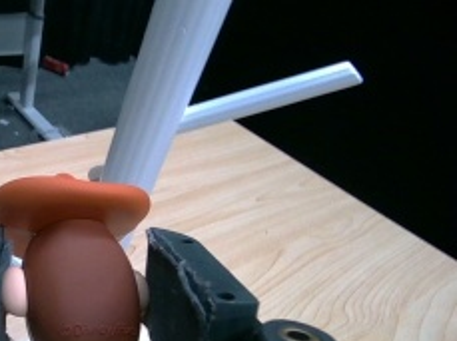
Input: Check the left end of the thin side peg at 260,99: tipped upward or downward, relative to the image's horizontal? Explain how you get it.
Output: Ends: left 176,122; right 361,71
Result: Down.
